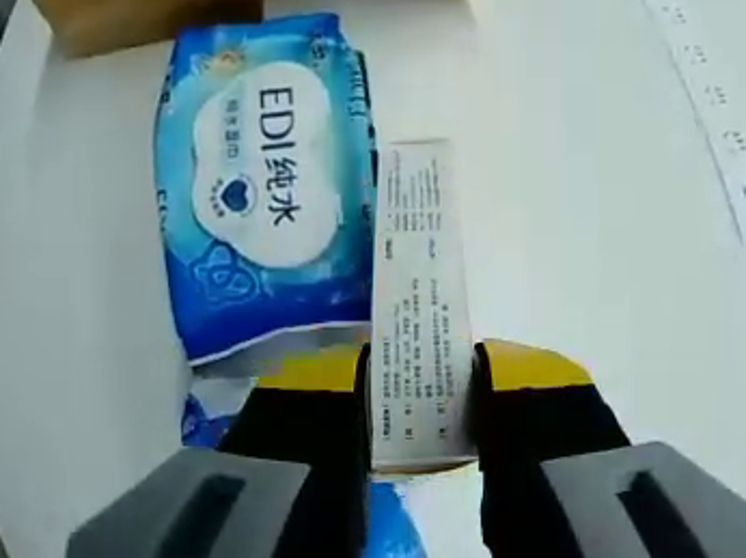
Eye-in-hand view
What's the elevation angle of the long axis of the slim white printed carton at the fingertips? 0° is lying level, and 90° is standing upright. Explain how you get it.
Ends: lower (422,471); upper (417,141)
Axis, upper to lower (right, down, forward): [-0.05, 0.85, -0.52]
Up: [0.02, -0.13, -0.99]
Result: 24 degrees
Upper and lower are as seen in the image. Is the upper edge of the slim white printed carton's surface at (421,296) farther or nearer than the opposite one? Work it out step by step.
Normal (right, down, forward): [-0.10, -0.52, -0.85]
Result: farther
